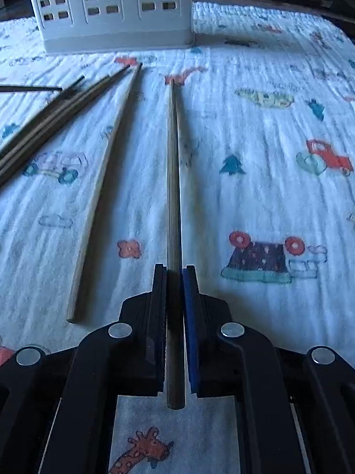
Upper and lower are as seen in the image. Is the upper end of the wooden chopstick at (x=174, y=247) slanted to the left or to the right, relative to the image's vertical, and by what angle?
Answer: 1° to the left.
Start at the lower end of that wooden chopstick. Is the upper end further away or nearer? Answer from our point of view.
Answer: Further away.
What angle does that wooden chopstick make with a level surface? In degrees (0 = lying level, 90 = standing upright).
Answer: 2°.
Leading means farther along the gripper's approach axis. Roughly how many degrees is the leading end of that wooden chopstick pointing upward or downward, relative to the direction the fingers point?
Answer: 35° upward.
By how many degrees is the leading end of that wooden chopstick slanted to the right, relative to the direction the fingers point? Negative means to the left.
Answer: 0
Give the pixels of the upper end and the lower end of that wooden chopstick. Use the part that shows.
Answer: (x=171, y=84) and (x=176, y=409)
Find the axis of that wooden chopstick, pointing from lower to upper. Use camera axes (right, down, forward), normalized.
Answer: (-0.02, -0.83, 0.55)
